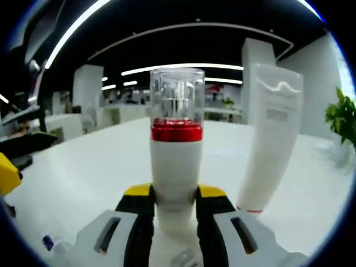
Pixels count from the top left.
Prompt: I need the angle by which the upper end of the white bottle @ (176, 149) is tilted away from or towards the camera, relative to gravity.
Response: away from the camera by 7 degrees

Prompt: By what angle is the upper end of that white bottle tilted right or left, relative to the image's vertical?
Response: right by 1 degree

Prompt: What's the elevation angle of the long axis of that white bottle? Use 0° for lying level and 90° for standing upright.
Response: 83 degrees

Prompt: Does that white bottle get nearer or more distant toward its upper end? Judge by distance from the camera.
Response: nearer

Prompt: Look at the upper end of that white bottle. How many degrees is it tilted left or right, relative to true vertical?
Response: 0 degrees

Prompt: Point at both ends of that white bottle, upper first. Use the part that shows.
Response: (177, 67) and (175, 230)

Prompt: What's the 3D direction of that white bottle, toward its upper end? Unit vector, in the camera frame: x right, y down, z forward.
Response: x=0.01, y=-0.99, z=-0.15

